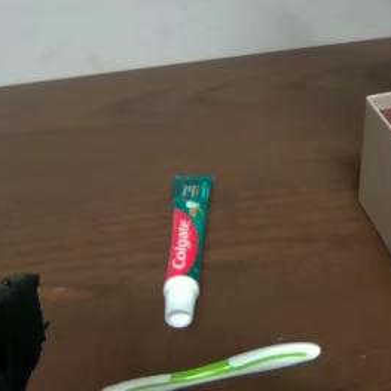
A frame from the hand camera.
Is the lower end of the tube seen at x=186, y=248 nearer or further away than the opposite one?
Nearer
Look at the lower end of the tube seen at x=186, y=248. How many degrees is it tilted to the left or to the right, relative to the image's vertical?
6 deg left
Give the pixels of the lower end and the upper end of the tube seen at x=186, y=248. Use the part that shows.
x=177, y=327 and x=194, y=174
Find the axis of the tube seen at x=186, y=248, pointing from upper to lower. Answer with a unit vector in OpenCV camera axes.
(-0.05, 0.59, -0.80)
